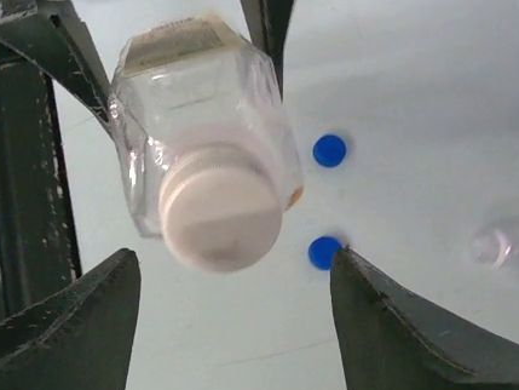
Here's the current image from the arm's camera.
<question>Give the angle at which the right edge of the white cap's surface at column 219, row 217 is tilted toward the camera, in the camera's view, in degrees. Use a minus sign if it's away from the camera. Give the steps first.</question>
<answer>Normal (right, down, forward): (0.20, 0.41, -0.89)
Result: -8</answer>
